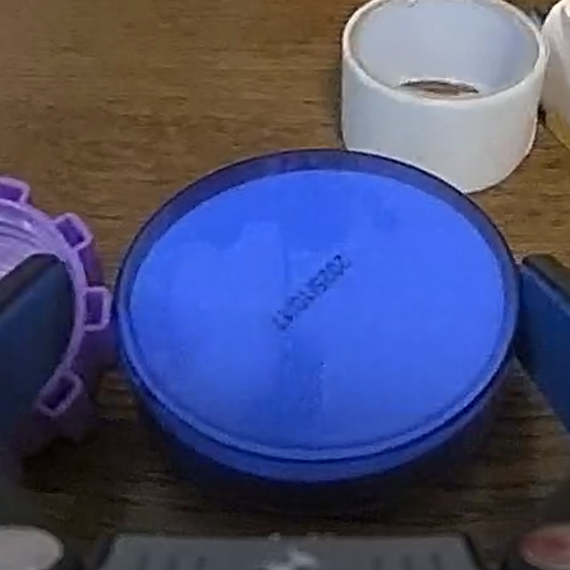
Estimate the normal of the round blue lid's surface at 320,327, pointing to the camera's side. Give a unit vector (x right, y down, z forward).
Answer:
[-0.06, -0.62, -0.78]
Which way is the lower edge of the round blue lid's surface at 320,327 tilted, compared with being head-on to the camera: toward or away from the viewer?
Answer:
Toward the viewer.
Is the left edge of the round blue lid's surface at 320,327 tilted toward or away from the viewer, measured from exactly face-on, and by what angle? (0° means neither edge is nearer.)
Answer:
Away from the viewer by 2°.
